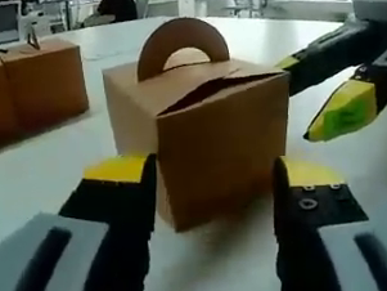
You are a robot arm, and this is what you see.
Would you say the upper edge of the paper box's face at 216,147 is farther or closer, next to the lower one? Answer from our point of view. Closer
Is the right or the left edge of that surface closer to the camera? Left
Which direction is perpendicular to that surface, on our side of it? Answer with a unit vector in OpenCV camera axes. (0.50, 0.44, -0.75)
